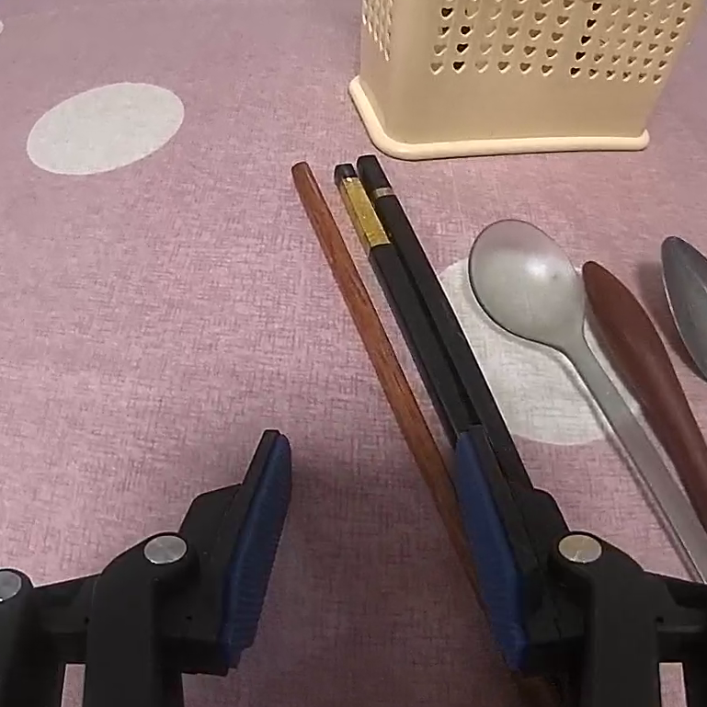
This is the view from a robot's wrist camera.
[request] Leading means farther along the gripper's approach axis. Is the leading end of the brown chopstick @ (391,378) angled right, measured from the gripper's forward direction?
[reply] No
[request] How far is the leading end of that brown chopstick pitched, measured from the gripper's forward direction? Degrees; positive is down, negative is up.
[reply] -38
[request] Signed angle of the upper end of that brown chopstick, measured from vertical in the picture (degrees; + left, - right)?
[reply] 24
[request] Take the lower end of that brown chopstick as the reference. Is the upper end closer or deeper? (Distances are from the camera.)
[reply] Deeper
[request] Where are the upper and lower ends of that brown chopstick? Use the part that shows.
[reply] (298,163) and (486,591)
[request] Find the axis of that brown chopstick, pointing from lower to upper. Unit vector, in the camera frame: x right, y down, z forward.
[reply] (-0.33, -0.81, 0.49)
